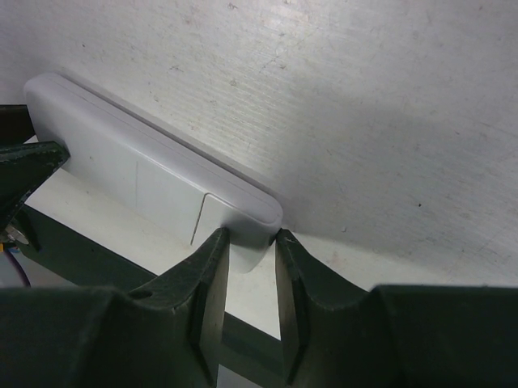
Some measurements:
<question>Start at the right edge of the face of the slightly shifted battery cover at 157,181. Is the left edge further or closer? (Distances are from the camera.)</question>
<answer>further</answer>
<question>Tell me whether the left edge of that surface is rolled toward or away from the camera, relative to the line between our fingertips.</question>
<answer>away from the camera</answer>
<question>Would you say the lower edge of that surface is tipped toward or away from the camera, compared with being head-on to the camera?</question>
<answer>away from the camera</answer>
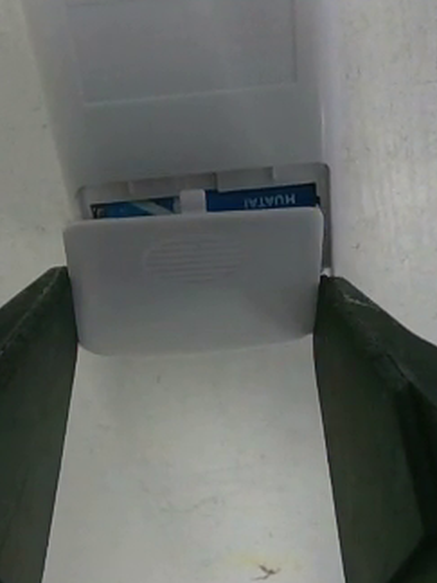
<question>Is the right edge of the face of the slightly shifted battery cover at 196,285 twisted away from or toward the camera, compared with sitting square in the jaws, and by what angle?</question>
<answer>2° away from the camera</answer>
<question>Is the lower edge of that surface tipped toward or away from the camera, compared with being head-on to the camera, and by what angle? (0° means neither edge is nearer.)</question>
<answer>33° away from the camera</answer>
